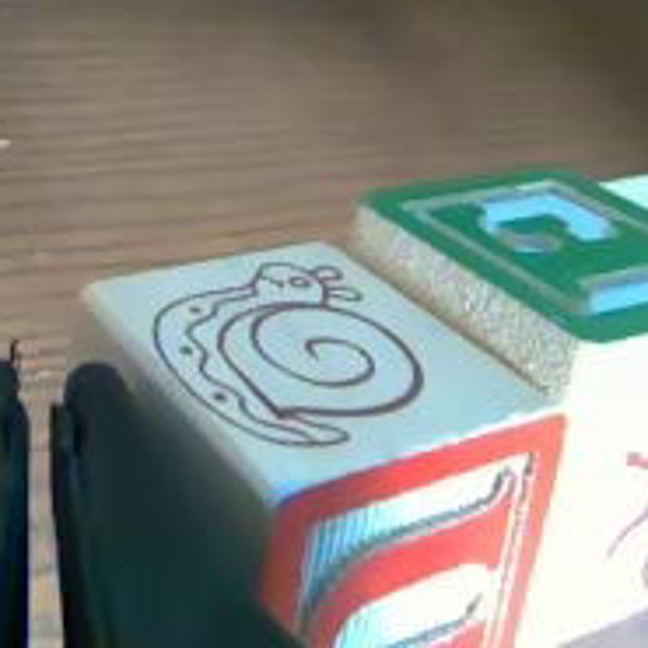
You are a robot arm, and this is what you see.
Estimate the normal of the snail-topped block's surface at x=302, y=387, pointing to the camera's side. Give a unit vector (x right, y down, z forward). [0.15, -0.84, -0.51]
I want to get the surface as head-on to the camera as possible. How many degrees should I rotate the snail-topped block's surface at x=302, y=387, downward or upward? Turn it down by 56°.
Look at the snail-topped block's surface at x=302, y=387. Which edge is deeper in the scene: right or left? Right.
